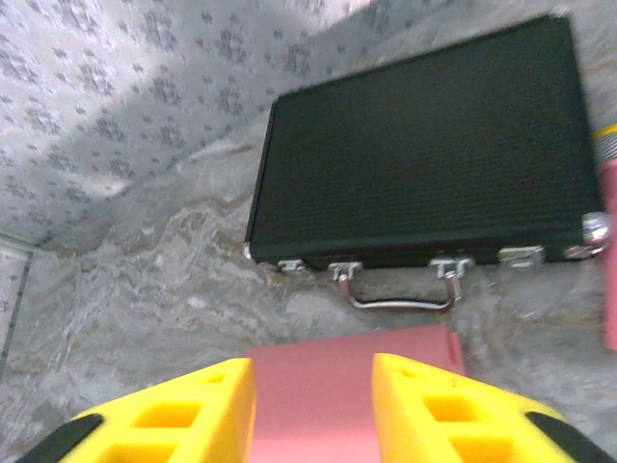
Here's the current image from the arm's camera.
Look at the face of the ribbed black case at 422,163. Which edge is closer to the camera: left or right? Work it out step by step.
Normal (right, down, forward): x=-0.49, y=-0.37, z=-0.78
Result: right
